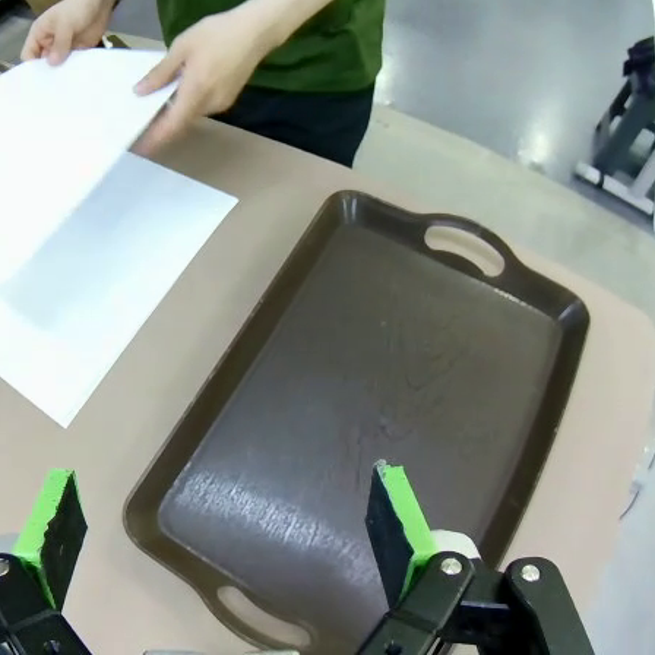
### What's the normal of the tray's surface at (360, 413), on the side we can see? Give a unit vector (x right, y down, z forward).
[0.03, -0.42, -0.91]

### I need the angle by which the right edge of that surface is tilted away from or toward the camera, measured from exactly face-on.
away from the camera by 6°

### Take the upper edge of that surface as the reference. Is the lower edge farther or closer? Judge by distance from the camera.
closer

